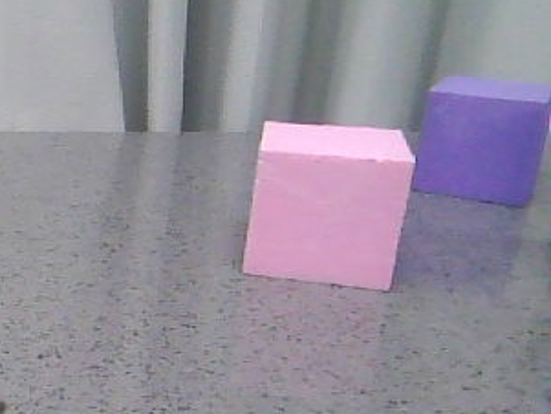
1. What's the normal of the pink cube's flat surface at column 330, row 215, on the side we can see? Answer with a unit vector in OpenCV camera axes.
[-0.04, 0.30, -0.95]
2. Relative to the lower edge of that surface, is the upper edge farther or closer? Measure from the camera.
closer
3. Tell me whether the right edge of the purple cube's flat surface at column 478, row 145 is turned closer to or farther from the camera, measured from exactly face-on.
closer
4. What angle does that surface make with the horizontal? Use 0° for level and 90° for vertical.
90°
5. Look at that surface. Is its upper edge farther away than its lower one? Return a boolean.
false
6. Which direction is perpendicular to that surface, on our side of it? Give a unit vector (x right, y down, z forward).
[-0.32, 0.25, -0.91]
